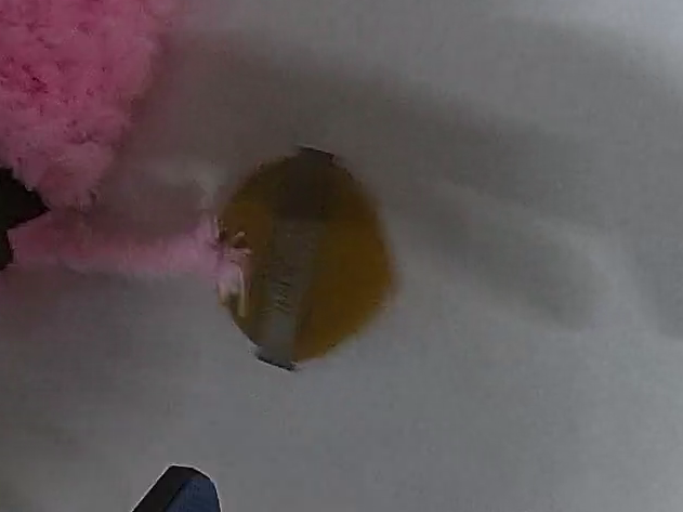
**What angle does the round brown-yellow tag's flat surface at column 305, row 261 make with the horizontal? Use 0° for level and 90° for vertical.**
1°

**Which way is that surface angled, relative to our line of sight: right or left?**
left

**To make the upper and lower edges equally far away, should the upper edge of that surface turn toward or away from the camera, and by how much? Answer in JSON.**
{"turn": "away", "degrees": 5}

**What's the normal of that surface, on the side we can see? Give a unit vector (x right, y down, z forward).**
[-0.37, 0.07, -0.92]

